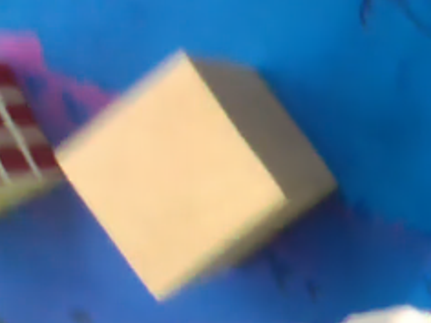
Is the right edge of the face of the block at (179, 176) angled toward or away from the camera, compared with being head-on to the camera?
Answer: Toward.
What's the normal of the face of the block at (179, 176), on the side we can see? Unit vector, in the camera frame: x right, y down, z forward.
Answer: (-0.42, 0.08, -0.90)
